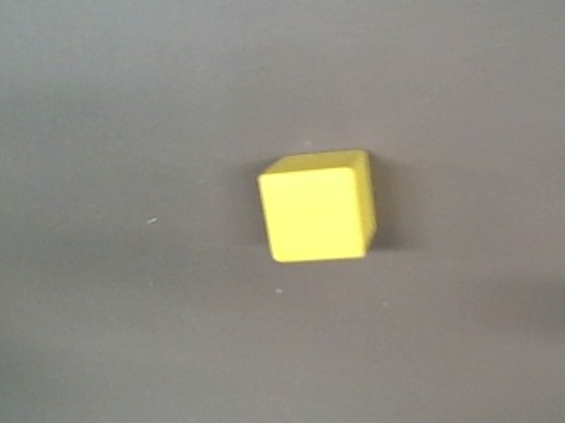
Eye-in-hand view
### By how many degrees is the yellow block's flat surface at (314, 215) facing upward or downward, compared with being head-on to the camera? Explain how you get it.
Normal (right, down, forward): (-0.22, 0.24, -0.95)
Result: 15 deg down

